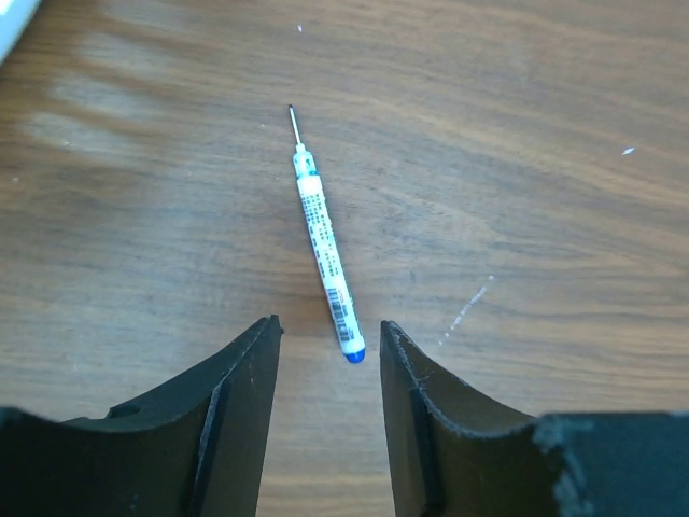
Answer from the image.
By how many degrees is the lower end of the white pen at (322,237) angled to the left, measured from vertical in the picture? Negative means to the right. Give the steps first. Ends: lower (356,363); upper (288,105)
Result: -15
